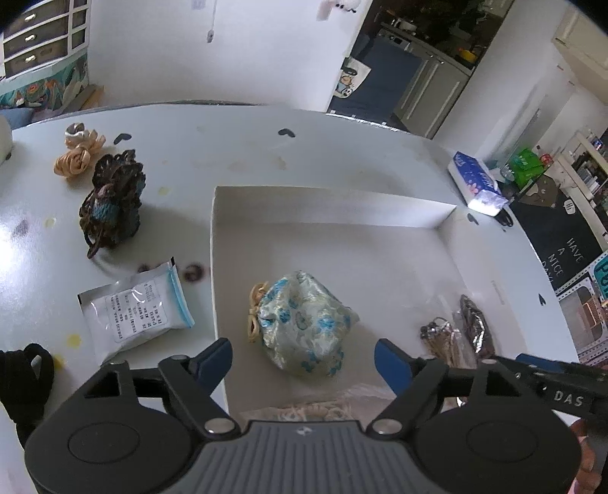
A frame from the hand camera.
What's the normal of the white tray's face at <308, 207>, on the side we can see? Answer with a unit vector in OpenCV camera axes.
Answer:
[0.26, 0.74, -0.63]
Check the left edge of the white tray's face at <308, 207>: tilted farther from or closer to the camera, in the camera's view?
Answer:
Closer.
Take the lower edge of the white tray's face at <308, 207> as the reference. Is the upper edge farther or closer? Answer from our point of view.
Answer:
Closer.
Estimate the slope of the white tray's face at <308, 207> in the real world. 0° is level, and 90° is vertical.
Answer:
83°.
